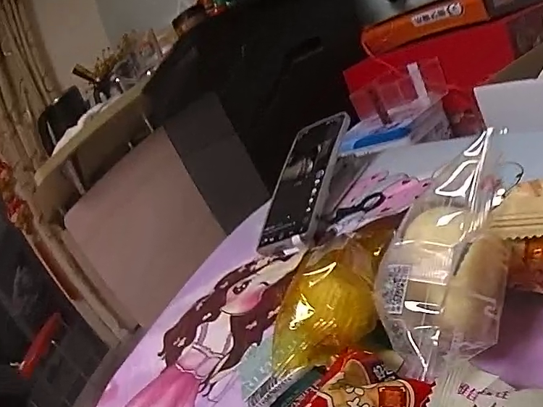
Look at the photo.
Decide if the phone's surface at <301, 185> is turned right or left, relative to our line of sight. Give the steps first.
Normal (right, down, forward): [-0.69, -0.55, -0.47]
Result: left
